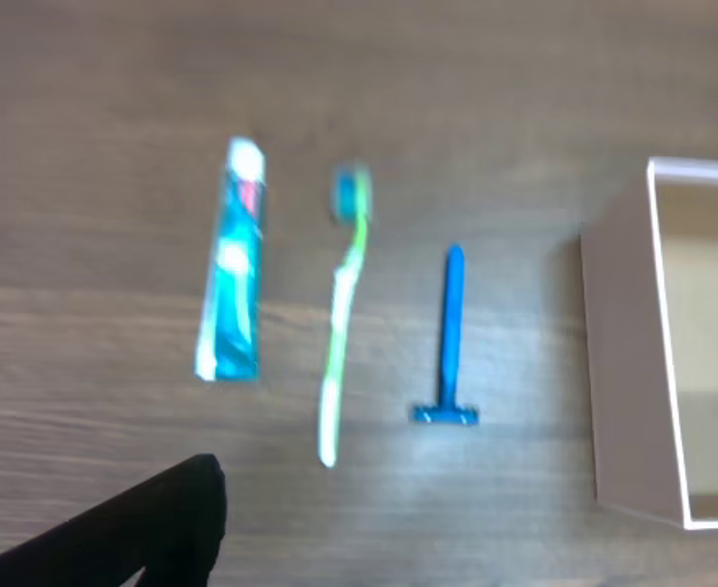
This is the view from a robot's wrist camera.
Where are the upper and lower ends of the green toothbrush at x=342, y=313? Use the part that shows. x=363, y=165 and x=321, y=467
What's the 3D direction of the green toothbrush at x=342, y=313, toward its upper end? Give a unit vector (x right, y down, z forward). [0.12, -0.96, 0.26]
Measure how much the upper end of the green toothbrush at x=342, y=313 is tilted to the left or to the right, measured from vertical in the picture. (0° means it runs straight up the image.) Right by 8 degrees
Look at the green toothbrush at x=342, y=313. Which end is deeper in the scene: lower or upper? Upper
